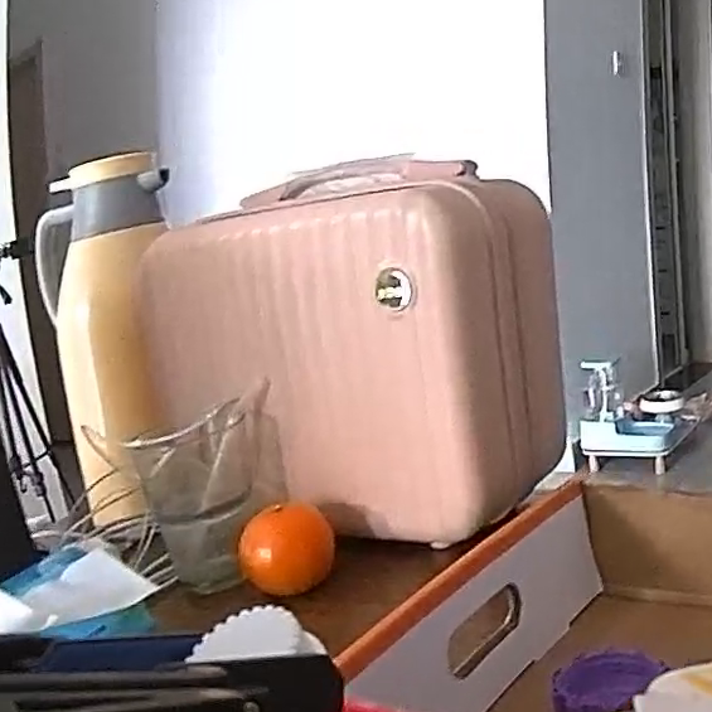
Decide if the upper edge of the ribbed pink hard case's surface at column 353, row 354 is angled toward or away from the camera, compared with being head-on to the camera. toward the camera
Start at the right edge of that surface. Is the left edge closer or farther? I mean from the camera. farther
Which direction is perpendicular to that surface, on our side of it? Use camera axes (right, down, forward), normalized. x=-0.58, y=0.25, z=-0.78
